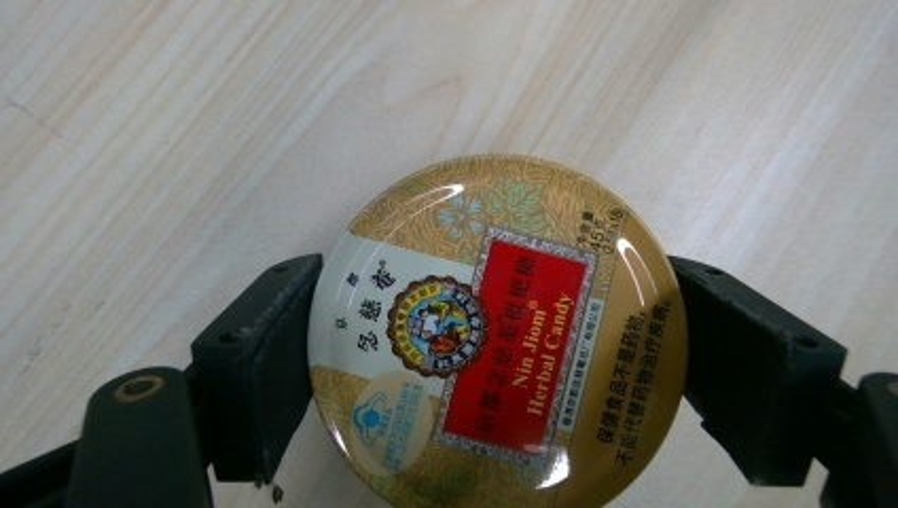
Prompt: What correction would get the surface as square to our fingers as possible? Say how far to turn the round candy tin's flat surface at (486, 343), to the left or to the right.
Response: Turn it 1 deg to the right

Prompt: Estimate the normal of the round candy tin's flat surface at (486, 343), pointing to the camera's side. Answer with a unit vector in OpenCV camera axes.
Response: x=-0.02, y=-0.05, z=-1.00

